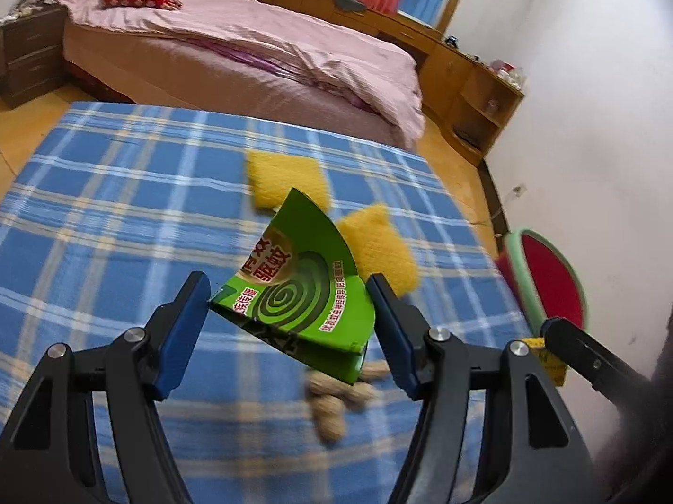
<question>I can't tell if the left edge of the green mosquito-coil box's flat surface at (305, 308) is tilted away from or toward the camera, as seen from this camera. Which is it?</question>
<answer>Away from the camera</answer>
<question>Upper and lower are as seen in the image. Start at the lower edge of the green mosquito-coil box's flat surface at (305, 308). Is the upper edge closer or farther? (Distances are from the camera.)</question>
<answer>Farther</answer>
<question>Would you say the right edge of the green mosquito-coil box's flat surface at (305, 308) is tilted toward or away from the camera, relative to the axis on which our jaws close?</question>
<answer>Toward the camera</answer>
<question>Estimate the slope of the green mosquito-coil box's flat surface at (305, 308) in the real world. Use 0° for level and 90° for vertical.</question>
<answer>28°</answer>
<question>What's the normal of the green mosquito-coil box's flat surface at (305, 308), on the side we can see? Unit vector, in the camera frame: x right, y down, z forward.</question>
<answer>(-0.07, -0.76, -0.65)</answer>
